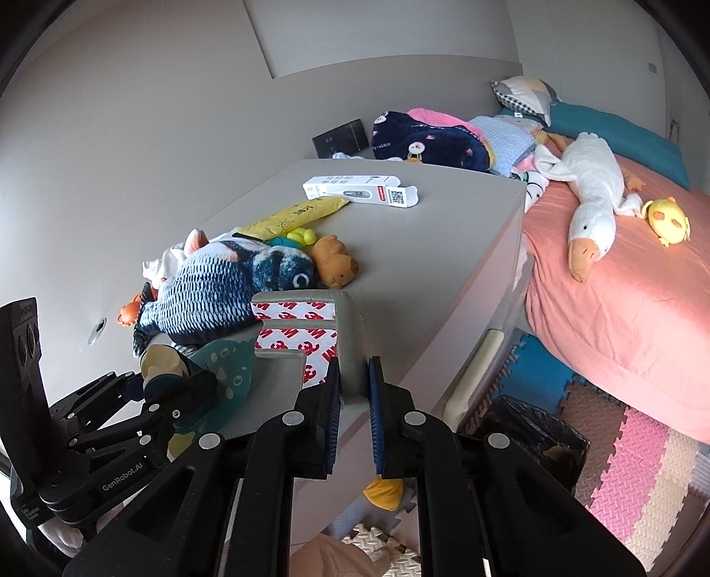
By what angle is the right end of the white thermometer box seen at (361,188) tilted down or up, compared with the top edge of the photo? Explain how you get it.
Ends: right (418,196); left (303,185)
Result: 5° down
